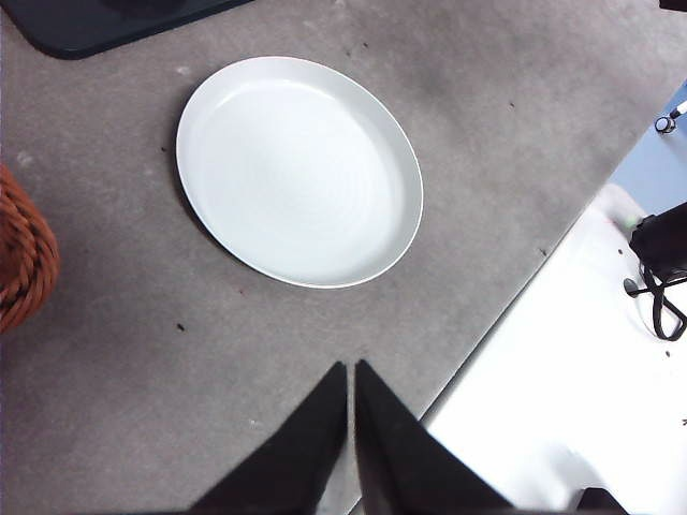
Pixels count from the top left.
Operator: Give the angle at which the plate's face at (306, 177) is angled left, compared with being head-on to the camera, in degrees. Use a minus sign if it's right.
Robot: -23
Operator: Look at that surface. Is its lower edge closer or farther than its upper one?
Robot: closer
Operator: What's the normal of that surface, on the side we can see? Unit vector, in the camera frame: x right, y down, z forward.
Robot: x=0.40, y=-0.32, z=-0.86
